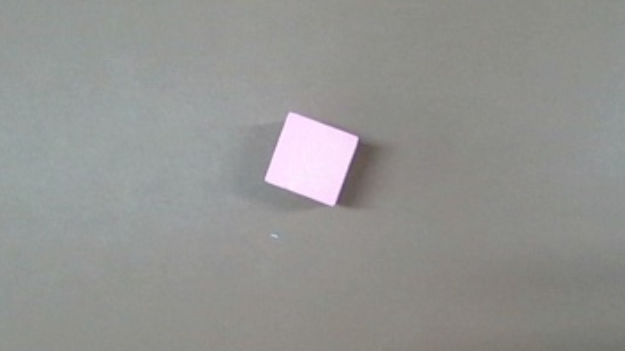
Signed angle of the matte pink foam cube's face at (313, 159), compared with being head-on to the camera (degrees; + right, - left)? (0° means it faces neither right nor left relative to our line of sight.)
-4
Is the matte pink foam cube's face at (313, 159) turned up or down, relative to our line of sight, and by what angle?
Up by 4°.
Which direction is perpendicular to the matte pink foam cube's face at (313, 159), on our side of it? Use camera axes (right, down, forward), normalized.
x=-0.08, y=-0.04, z=-1.00
